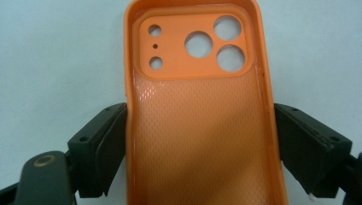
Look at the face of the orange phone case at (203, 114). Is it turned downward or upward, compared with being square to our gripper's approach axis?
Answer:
up
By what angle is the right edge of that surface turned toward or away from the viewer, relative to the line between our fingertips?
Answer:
0 deg
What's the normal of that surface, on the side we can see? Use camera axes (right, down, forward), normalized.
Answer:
(0.01, -0.16, -0.99)
